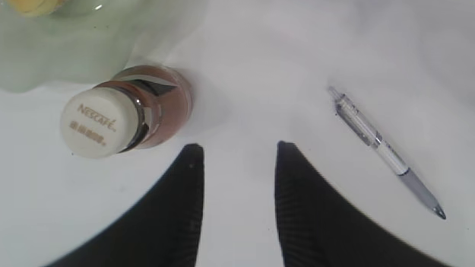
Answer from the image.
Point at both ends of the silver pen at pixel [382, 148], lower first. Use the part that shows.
[446, 218] and [327, 89]
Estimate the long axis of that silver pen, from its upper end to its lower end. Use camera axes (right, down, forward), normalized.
x=0.67, y=0.73, z=0.12
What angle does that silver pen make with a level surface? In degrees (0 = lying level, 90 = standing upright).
1 deg
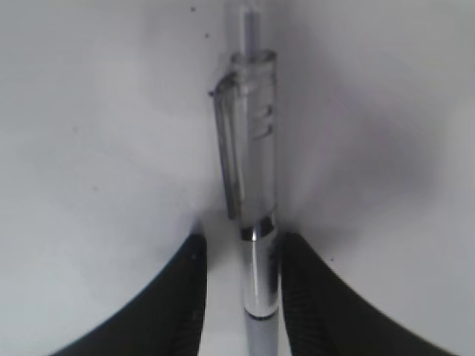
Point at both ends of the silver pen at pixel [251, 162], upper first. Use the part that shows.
[242, 4] and [261, 320]
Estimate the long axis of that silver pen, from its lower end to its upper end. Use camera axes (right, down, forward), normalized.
x=-0.07, y=-0.88, z=-0.46
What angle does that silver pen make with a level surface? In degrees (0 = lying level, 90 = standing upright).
3 deg
